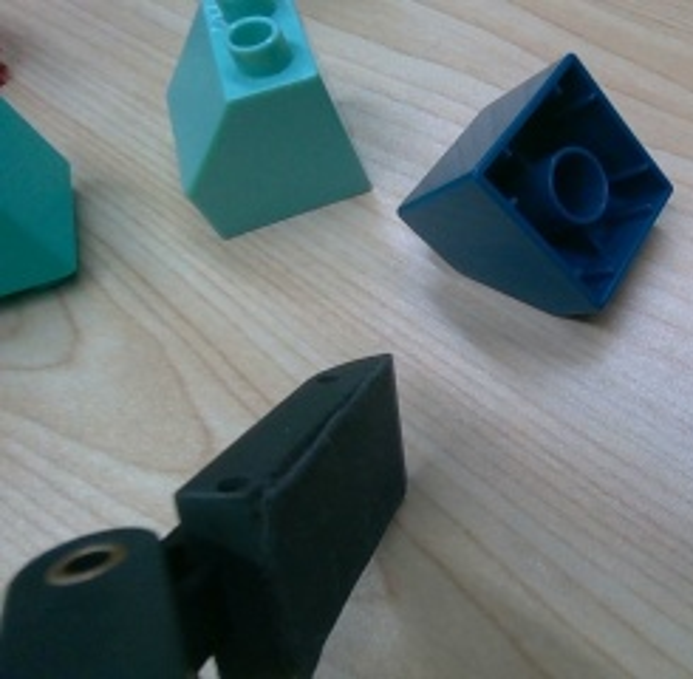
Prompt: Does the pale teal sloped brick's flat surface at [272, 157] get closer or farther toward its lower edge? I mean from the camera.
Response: farther

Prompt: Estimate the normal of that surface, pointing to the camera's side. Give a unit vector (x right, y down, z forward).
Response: x=0.20, y=0.76, z=-0.62

